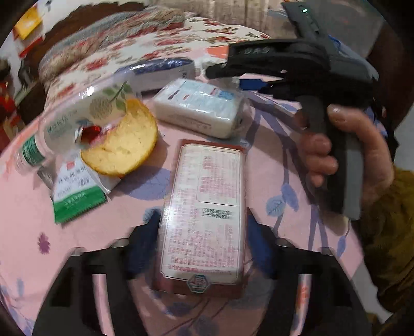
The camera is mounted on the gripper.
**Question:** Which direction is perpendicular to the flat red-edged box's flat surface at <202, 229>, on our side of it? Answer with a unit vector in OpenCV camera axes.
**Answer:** [0.07, -0.53, -0.85]

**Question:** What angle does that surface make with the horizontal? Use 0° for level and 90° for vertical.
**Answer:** 1°.

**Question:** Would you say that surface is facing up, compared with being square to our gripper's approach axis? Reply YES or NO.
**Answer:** YES

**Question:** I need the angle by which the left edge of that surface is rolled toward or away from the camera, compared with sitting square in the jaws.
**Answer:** 2° toward.

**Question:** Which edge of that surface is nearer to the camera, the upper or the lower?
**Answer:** Lower.

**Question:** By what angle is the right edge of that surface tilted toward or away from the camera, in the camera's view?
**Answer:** 3° away.

